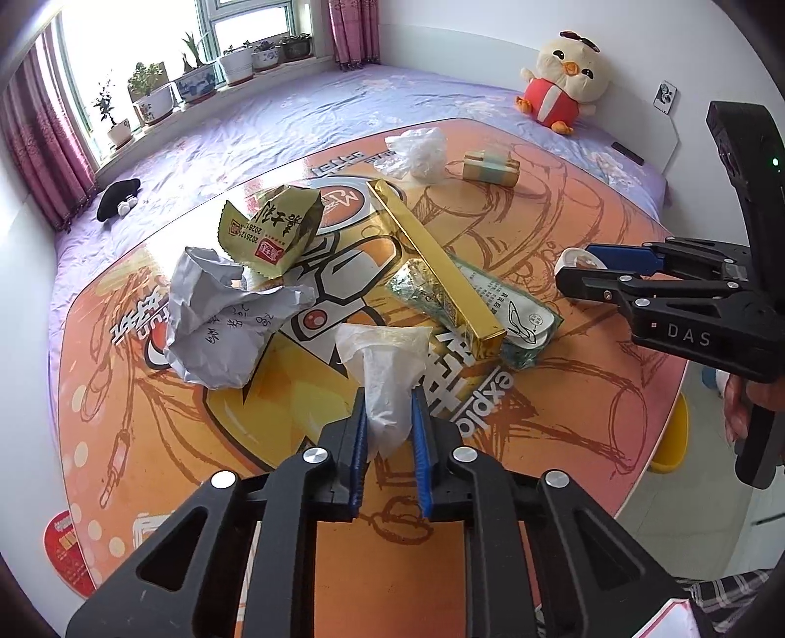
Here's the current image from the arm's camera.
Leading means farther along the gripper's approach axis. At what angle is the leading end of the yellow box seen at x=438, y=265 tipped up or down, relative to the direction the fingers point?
36° up
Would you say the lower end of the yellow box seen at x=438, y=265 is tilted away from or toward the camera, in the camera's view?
Toward
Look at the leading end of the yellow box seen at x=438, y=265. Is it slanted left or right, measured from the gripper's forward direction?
Left
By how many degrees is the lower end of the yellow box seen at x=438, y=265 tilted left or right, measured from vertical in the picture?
36° right
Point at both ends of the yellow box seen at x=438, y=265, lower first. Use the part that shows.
x=498, y=355 and x=373, y=179
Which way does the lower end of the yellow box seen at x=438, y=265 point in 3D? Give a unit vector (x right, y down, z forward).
x=0.34, y=0.73, z=-0.59
